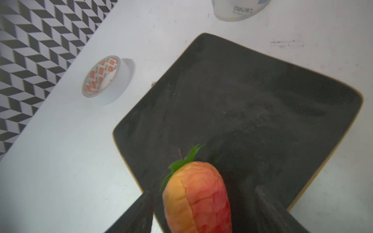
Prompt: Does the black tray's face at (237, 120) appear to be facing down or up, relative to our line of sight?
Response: up

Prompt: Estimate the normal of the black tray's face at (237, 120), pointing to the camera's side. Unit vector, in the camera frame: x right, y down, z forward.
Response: x=-0.37, y=-0.41, z=-0.83

